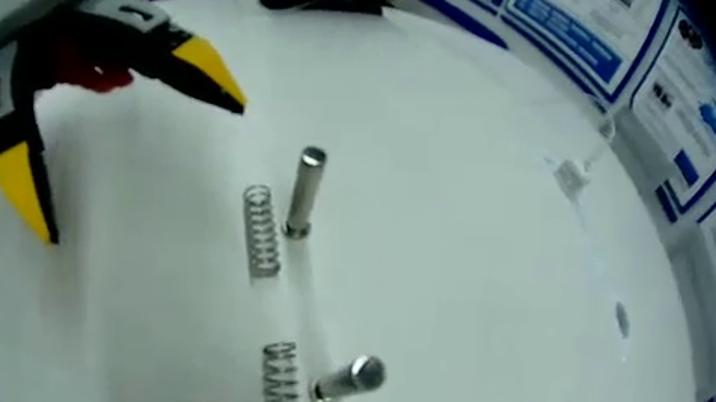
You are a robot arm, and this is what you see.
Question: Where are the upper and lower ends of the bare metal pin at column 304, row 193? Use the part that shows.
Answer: column 315, row 147 and column 293, row 238

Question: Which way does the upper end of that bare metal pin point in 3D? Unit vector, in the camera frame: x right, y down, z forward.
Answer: (0.29, -0.62, -0.73)

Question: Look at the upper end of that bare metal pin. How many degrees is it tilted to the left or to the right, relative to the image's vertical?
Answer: To the right by 14 deg

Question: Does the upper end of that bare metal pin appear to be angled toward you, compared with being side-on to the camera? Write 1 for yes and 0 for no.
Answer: 1

